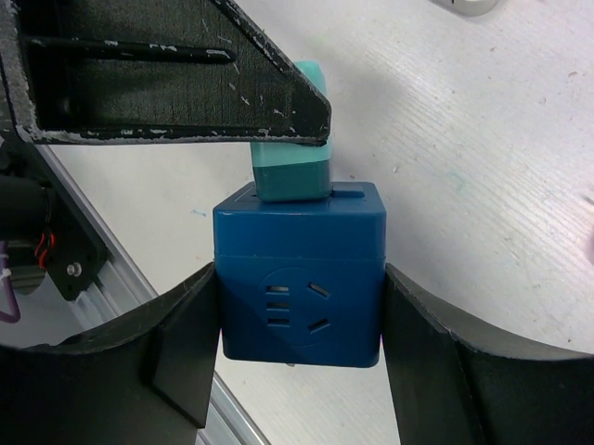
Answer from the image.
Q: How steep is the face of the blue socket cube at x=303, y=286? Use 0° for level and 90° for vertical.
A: 23 deg
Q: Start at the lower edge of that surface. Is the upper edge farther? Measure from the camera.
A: no
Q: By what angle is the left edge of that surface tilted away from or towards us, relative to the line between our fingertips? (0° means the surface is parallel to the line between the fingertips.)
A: away from us by 6 deg
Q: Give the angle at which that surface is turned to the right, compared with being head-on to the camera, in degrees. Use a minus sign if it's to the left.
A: -7
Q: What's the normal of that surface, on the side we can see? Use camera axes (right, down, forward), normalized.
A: [-0.12, 0.24, -0.96]
